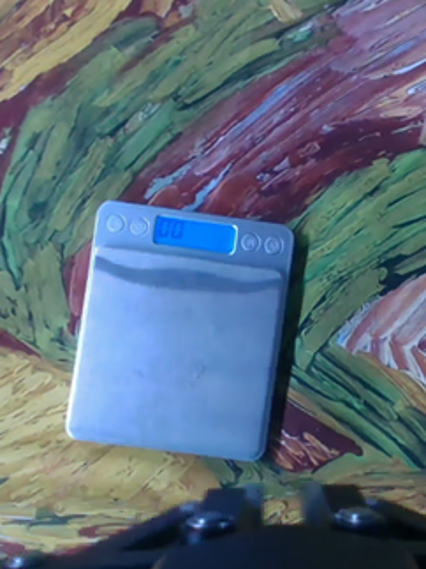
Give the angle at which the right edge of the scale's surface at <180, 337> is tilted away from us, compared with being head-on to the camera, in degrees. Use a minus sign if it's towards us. -7
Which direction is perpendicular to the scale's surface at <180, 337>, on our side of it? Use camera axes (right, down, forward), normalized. [-0.09, -0.06, -0.99]
